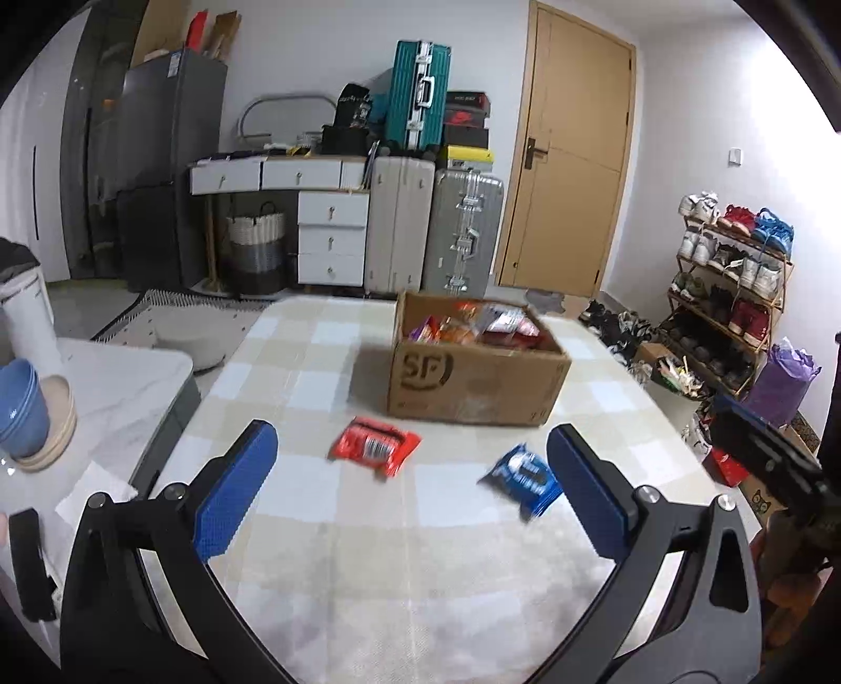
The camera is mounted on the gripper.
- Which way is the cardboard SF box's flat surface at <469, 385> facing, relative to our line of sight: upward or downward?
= Down
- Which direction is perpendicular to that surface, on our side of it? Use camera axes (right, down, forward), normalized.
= [0.01, 0.48, -0.88]
